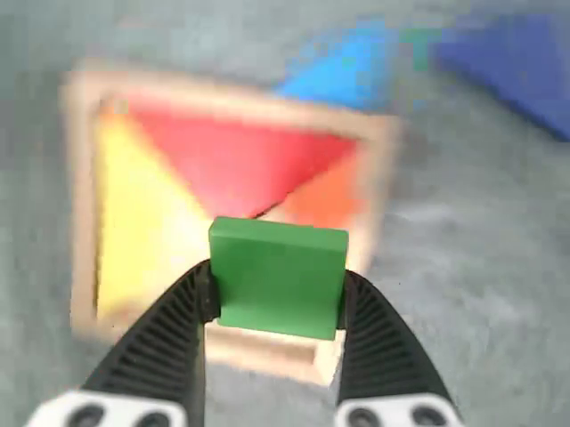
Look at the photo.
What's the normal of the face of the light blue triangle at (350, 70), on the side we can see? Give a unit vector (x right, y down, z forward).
(-0.07, 0.24, -0.97)
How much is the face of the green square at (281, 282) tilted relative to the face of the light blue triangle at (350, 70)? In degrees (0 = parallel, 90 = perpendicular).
14°
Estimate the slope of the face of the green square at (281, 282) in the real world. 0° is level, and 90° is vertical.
12°
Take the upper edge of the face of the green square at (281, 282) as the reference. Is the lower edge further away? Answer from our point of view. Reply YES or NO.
YES
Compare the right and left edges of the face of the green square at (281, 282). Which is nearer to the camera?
the right edge
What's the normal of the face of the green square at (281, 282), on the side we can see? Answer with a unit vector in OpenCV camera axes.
(-0.16, 0.44, -0.88)
